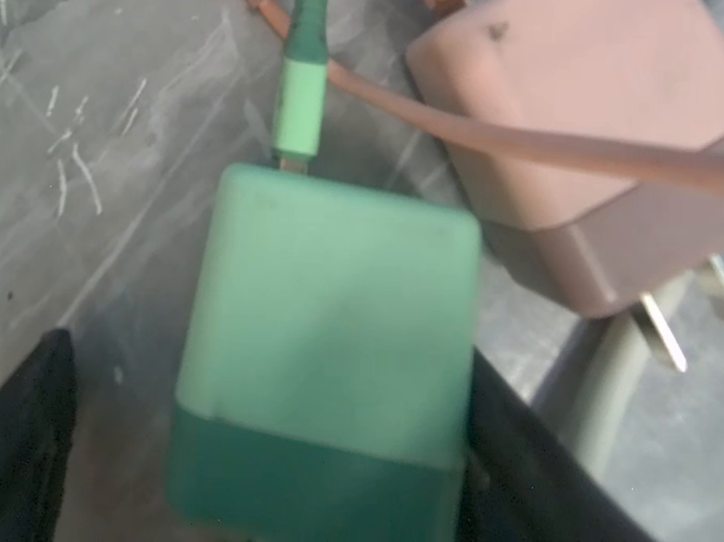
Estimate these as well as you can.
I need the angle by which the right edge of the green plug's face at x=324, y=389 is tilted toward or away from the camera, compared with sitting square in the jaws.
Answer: 2 degrees toward.
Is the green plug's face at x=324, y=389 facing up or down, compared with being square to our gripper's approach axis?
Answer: Up.
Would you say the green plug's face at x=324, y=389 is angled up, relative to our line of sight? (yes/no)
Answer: No.
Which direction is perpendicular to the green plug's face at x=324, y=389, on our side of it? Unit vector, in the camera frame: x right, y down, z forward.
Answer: [0.16, 0.15, -0.98]
